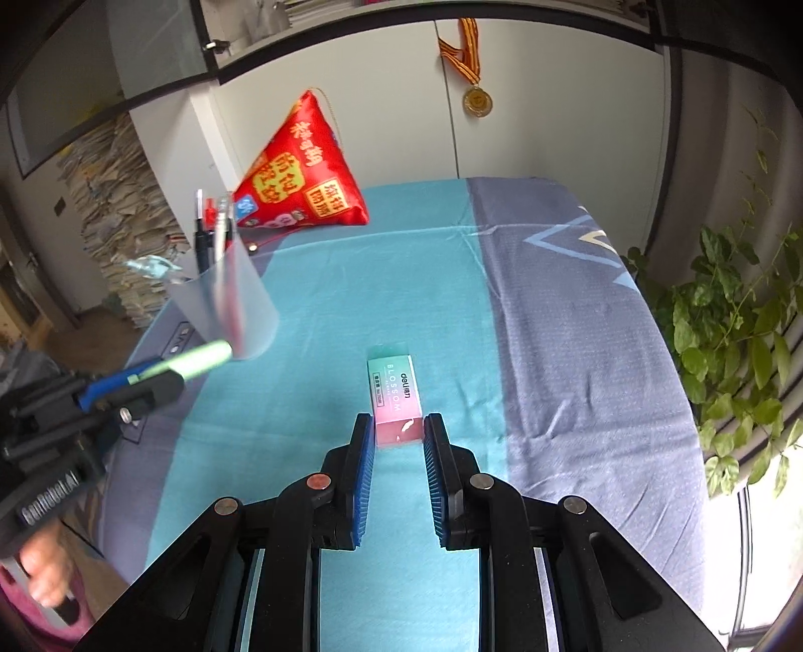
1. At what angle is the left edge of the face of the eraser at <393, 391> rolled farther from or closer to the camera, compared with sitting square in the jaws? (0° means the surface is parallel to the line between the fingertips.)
0 degrees
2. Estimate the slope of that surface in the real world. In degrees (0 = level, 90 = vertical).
10 degrees
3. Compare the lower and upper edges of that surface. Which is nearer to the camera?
Lower
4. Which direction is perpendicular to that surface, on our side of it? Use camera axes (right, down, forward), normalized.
(0.01, -0.68, -0.73)
